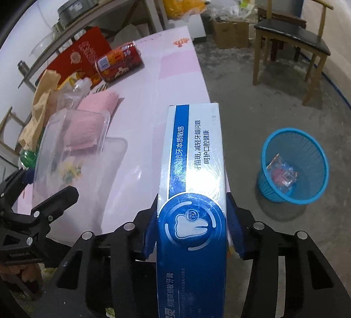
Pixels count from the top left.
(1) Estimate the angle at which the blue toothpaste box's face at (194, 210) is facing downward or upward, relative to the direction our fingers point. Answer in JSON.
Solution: {"direction": "up", "degrees": 39}
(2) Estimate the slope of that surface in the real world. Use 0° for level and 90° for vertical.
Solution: 3 degrees
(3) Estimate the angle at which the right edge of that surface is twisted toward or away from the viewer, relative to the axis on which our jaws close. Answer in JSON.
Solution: {"direction": "toward", "degrees": 5}
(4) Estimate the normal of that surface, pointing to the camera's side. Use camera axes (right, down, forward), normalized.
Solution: [-0.20, -0.42, -0.89]
